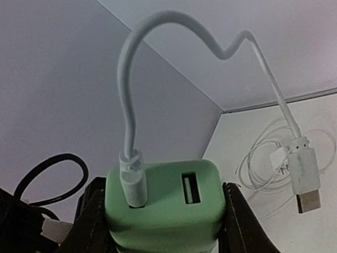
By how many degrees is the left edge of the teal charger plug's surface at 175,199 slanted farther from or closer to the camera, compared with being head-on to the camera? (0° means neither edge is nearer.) 2 degrees closer
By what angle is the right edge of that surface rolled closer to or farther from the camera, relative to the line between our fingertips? 0 degrees
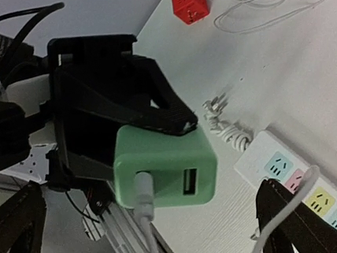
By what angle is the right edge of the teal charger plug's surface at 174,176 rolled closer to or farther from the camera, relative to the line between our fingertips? 1 degree farther
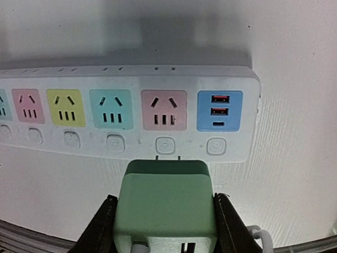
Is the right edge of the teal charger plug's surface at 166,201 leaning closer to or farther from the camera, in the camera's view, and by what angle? 2 degrees farther
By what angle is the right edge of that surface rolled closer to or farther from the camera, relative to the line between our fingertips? 2 degrees farther
